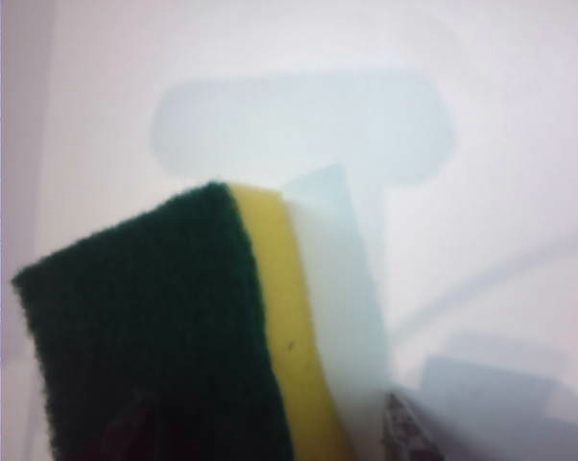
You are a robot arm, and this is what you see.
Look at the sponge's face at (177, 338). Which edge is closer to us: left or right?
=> The right edge
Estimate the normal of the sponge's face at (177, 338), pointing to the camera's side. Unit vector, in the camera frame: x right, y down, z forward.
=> x=-0.46, y=0.00, z=-0.89
